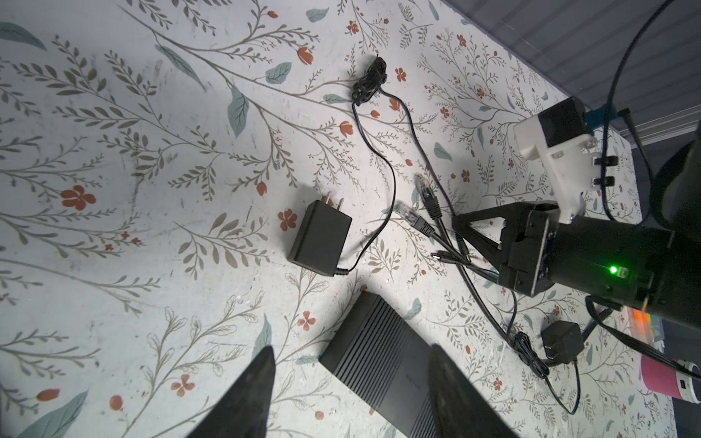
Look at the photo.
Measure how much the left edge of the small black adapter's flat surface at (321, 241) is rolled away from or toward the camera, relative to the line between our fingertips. 26 degrees toward
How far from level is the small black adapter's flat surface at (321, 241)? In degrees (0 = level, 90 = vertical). 1 degree
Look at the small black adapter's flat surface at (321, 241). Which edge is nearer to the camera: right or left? Left
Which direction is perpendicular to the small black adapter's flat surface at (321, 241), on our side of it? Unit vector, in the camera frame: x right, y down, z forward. x=0.45, y=-0.15, z=-0.88
